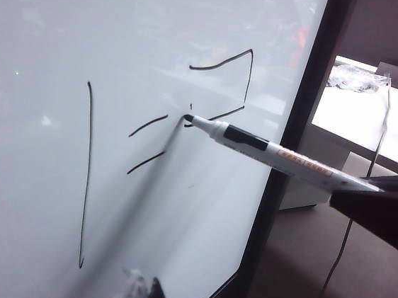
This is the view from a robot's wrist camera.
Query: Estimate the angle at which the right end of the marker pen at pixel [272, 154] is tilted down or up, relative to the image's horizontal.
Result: down by 23°
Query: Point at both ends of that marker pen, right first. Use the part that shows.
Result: [378, 199] and [184, 116]
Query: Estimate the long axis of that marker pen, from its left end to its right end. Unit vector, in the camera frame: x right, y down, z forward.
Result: x=0.89, y=0.41, z=-0.21
